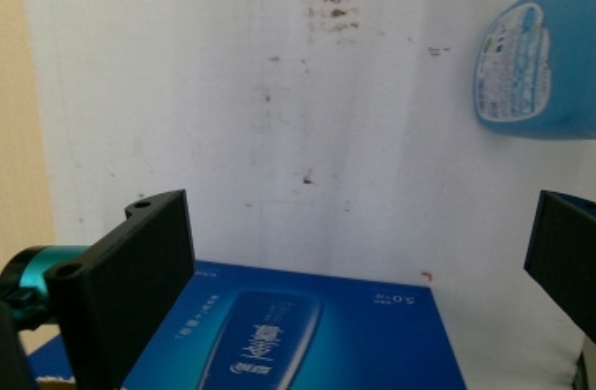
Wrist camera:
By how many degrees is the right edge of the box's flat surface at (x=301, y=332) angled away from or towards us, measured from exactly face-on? 6° away from us.
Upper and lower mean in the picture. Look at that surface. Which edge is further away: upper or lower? The upper edge.
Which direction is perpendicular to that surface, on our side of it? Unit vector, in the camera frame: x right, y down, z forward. (0.07, -0.97, -0.23)
